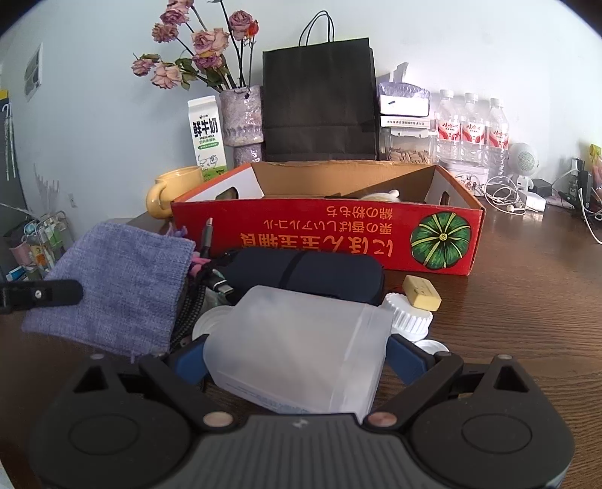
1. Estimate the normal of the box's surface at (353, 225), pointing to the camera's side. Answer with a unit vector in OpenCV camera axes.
x=-0.25, y=0.47, z=-0.84
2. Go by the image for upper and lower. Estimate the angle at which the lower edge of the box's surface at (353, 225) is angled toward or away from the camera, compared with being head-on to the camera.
24 degrees away.
